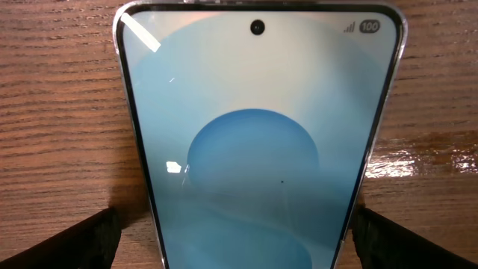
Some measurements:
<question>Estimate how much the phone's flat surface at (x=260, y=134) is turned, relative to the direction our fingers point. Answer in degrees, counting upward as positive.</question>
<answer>0</answer>
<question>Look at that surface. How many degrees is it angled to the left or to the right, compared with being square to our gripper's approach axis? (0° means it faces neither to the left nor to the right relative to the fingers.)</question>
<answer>0°</answer>
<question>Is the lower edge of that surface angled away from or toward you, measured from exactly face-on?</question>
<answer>Away</answer>
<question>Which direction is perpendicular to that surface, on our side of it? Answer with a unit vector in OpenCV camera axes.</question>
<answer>x=0.00, y=0.45, z=-0.90</answer>
